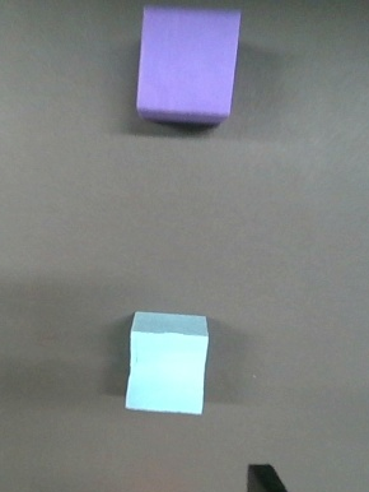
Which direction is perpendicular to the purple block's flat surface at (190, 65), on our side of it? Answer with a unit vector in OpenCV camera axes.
x=0.01, y=0.11, z=-0.99
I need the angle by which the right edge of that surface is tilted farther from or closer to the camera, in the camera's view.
farther by 1 degree
